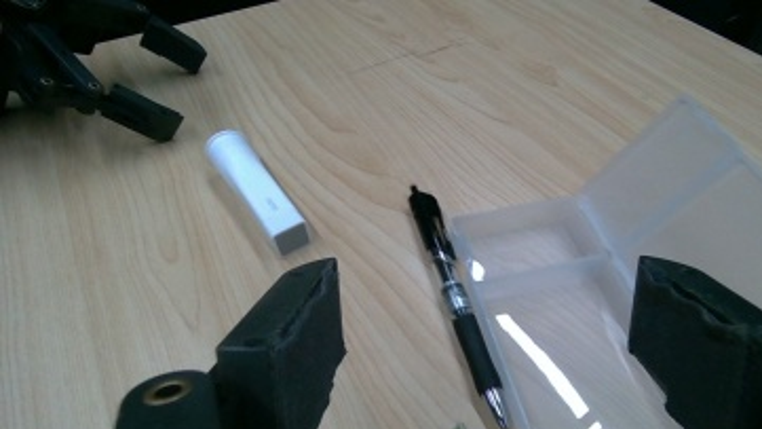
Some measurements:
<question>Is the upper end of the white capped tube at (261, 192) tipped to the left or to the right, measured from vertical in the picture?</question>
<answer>Left.</answer>
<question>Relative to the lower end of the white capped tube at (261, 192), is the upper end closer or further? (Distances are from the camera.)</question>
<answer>Further.</answer>
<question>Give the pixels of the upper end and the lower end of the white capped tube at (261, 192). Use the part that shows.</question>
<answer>(215, 133) and (303, 246)</answer>
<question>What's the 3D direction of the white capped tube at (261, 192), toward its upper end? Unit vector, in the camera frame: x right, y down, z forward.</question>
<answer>[-0.57, -0.61, 0.56]</answer>
